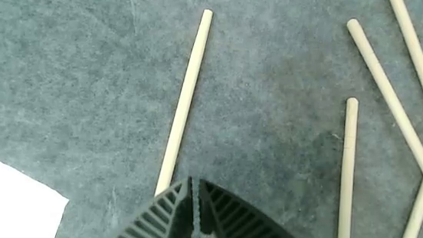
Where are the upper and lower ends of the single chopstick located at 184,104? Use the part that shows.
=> 208,9 and 159,197
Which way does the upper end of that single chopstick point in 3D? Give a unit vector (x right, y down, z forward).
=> x=0.25, y=-0.96, z=0.10
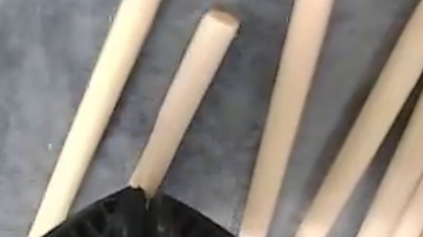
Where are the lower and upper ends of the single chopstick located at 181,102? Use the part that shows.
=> 138,192 and 224,11
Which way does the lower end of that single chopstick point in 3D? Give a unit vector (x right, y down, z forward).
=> x=-0.37, y=0.71, z=0.60
